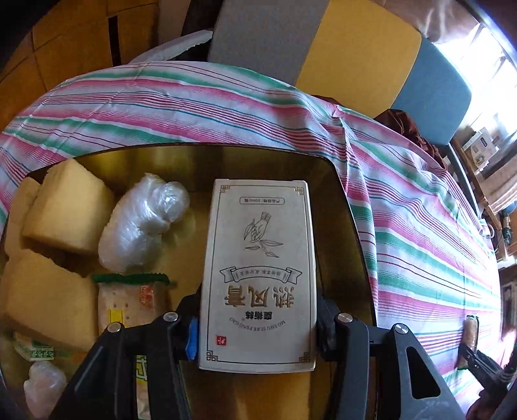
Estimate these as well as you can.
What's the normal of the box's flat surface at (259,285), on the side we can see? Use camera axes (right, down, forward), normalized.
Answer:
[0.05, -0.47, -0.88]
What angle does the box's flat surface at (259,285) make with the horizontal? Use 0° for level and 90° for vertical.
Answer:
9°
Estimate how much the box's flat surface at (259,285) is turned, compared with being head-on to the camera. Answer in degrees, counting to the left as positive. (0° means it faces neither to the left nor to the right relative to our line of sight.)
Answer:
-3
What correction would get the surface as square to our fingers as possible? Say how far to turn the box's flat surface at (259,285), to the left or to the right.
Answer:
turn it 2° to the left
